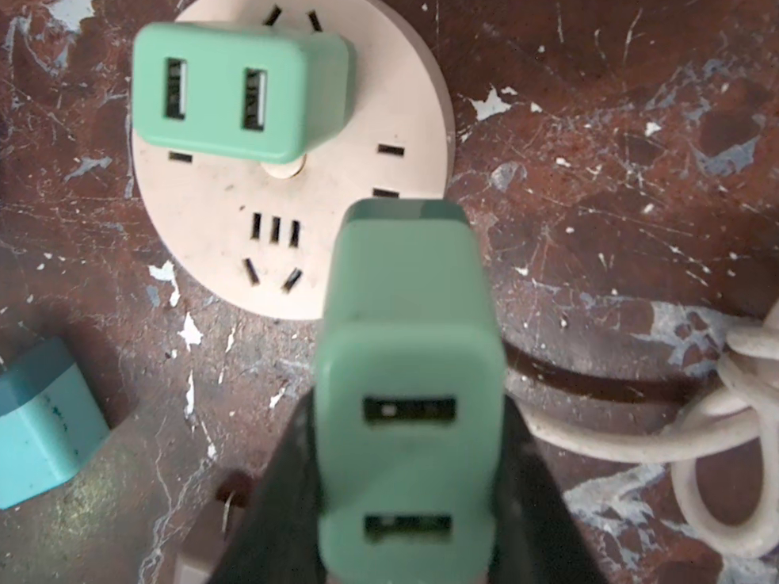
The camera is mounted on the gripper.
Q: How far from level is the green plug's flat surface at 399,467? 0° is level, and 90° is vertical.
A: 9°
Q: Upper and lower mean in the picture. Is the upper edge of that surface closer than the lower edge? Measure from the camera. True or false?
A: True
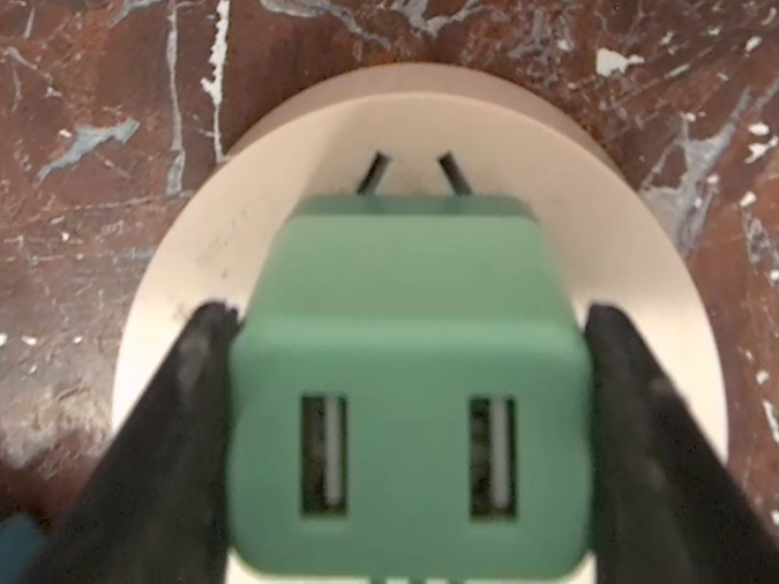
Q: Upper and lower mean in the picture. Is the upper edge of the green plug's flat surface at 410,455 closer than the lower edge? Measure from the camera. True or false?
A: True
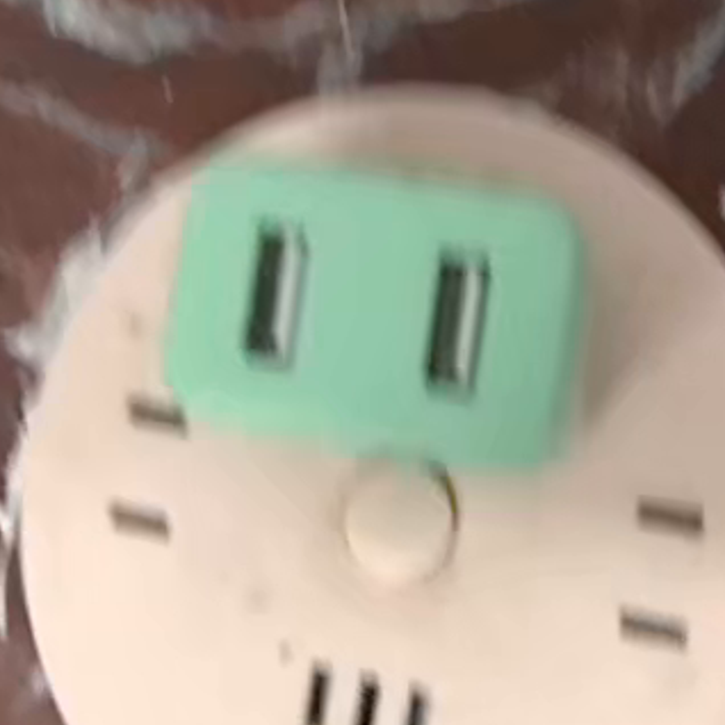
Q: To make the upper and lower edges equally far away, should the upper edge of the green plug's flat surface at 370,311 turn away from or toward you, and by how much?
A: Turn it 2° toward me
